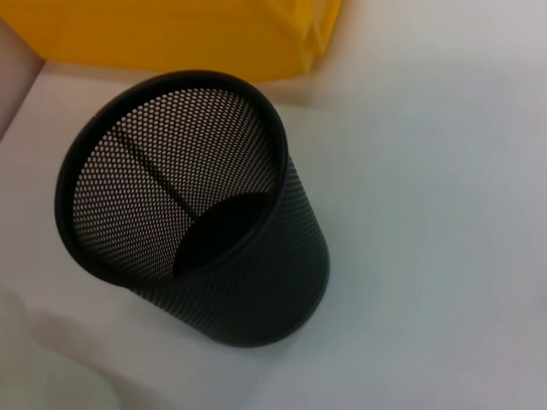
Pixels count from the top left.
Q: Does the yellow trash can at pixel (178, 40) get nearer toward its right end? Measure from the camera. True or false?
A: True
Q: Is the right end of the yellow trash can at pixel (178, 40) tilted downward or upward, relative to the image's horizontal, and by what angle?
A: Downward by 1°
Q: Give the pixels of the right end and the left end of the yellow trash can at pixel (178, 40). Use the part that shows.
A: (337, 44) and (2, 36)
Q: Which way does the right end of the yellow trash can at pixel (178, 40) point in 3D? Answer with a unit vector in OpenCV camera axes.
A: x=0.87, y=0.17, z=-0.46
